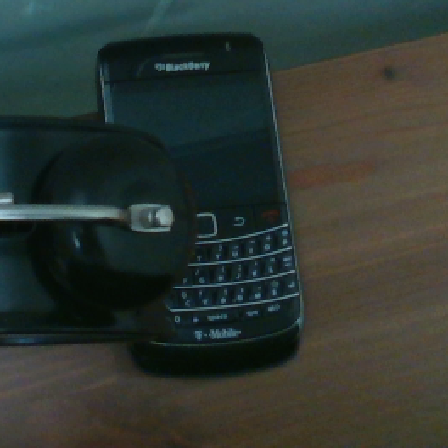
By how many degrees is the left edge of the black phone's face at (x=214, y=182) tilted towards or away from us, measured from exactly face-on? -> Towards by 11°
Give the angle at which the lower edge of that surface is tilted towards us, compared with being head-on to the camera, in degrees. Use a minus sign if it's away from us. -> 7
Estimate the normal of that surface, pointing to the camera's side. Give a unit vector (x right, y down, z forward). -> [0.20, -0.08, -0.98]
